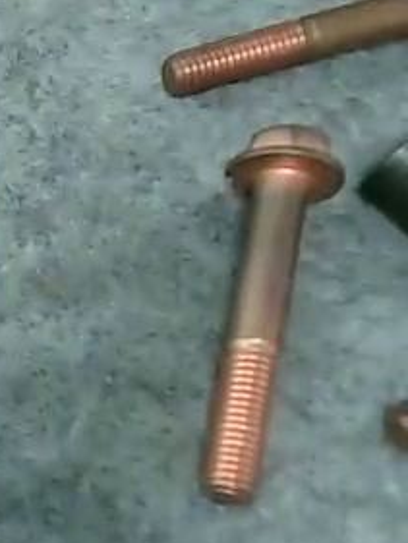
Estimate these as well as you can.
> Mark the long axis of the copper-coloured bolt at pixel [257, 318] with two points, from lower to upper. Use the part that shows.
[222, 502] and [293, 127]
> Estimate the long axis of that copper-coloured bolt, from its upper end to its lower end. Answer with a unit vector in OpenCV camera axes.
x=-0.16, y=0.89, z=-0.43
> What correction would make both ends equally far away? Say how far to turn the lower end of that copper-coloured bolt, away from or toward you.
Turn it away from me by 24 degrees.
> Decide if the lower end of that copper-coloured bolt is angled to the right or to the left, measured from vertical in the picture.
Left.
